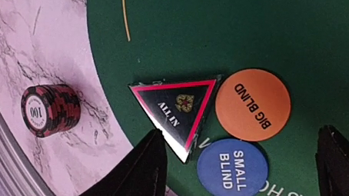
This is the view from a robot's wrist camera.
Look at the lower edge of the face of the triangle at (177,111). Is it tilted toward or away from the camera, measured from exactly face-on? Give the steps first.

Normal (right, down, forward): x=-0.34, y=0.14, z=-0.93
Result: away

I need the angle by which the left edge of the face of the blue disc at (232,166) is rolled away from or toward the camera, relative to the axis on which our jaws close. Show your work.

Normal (right, down, forward): x=-0.34, y=0.13, z=-0.93
Line between the fingertips: x=0.97, y=0.03, z=-0.24
Result: 6° away

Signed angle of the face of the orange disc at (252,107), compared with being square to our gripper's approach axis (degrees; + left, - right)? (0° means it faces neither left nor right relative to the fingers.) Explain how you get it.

Normal (right, down, forward): x=-0.34, y=0.12, z=-0.93
Fingers: x=0.19, y=-0.70, z=0.68
Result: 7

